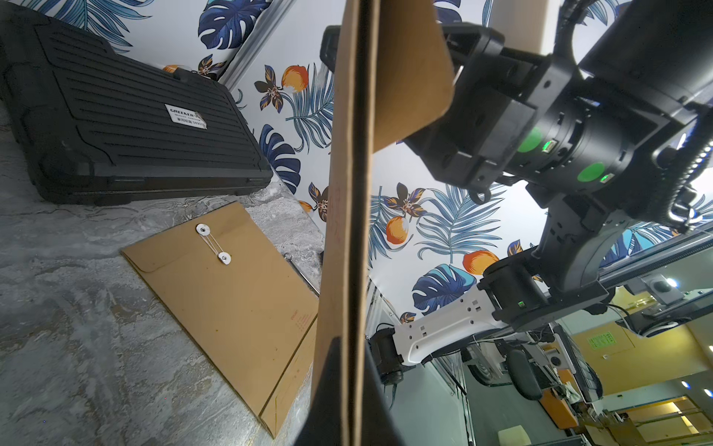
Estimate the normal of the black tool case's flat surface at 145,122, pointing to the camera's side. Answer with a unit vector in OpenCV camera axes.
[0.76, -0.52, -0.40]

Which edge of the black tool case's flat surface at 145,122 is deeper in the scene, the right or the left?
the right edge

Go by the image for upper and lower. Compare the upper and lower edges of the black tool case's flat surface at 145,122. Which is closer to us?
the lower edge

